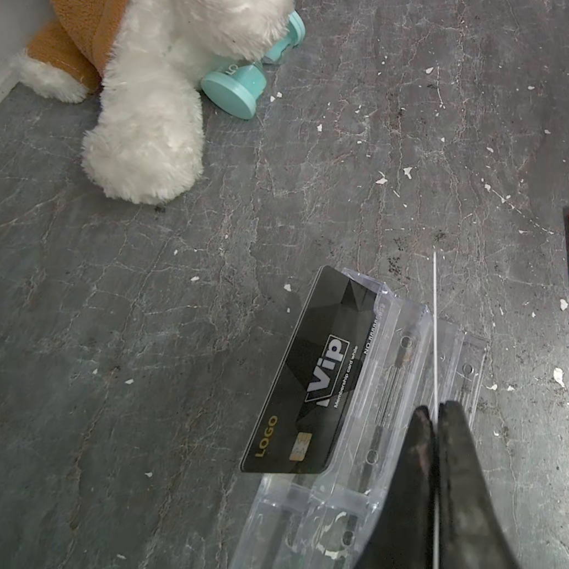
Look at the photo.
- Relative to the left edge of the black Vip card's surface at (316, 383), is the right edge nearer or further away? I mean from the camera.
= Further away.
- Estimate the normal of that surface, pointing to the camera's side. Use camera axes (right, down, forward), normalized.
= [0.53, 0.12, -0.84]
